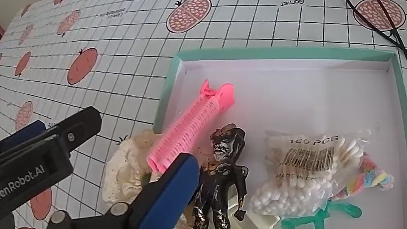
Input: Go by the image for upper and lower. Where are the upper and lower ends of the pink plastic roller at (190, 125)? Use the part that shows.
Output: (231, 83) and (150, 168)
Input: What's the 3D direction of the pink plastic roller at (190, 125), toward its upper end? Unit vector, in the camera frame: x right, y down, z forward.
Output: [0.57, -0.58, 0.59]
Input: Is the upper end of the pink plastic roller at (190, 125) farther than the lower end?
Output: yep
